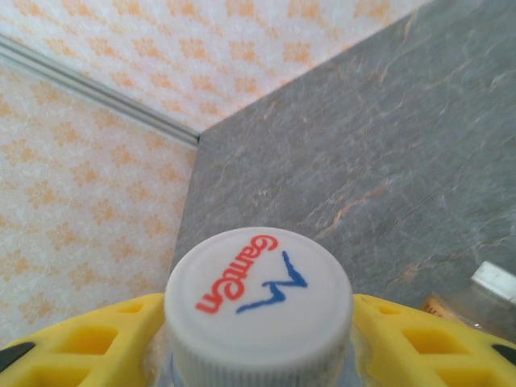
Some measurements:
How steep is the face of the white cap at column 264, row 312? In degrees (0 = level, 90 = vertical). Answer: 54°
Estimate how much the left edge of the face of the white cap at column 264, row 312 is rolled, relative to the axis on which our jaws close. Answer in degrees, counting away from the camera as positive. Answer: 0
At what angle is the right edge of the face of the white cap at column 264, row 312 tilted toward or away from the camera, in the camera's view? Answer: 0°
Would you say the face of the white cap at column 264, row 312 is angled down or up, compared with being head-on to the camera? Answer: Up
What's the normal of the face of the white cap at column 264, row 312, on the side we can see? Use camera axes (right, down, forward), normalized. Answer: x=-0.01, y=-0.83, z=-0.56
